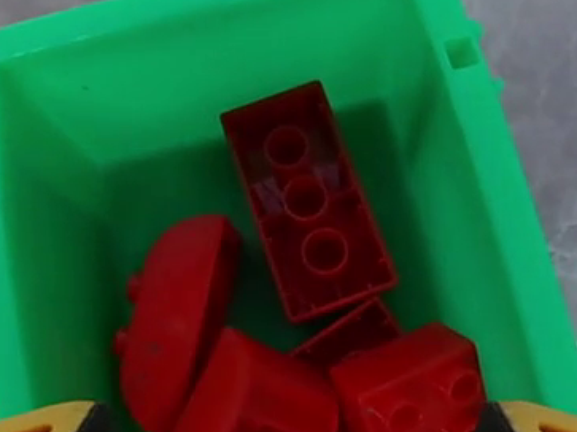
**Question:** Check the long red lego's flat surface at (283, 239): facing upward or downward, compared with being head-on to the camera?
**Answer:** Up.

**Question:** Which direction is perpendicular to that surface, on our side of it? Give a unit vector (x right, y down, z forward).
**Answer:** x=-0.13, y=-0.19, z=-0.97

